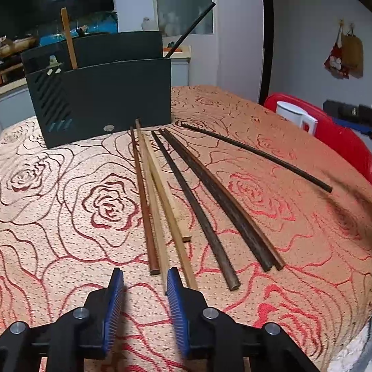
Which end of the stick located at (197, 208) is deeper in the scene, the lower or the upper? upper
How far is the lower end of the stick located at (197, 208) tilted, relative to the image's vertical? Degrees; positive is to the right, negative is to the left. 28
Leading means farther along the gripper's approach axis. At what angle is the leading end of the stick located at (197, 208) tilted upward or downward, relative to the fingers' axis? 32° up
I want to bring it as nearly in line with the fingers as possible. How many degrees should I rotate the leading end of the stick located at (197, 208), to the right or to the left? turn it 13° right
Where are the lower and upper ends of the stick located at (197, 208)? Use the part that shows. (236, 289) and (152, 131)
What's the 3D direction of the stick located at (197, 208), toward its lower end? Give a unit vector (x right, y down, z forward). [0.34, 0.60, -0.73]
